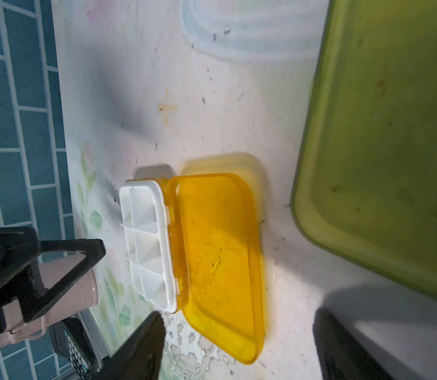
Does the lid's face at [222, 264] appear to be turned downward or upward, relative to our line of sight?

Down

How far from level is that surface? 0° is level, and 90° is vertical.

2 degrees

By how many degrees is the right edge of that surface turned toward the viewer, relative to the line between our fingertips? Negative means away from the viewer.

39

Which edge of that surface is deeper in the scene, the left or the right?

Left

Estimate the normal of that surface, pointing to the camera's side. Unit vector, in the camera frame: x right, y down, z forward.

[-0.68, 0.16, -0.71]

